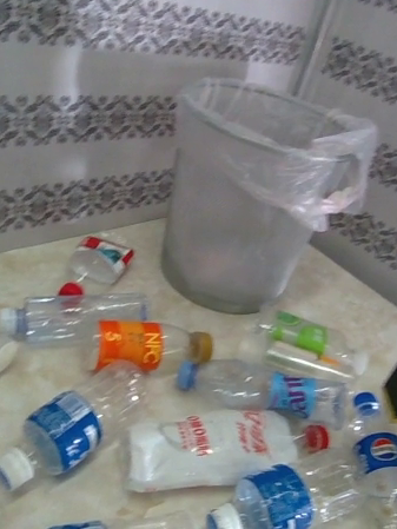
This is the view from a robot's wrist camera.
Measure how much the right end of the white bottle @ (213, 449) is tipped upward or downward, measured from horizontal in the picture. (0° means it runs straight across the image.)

12° up

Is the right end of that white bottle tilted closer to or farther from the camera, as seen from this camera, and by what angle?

26° farther

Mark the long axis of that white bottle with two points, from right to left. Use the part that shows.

(301, 430) and (124, 468)

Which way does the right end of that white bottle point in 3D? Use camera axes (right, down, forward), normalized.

[0.90, -0.01, 0.43]

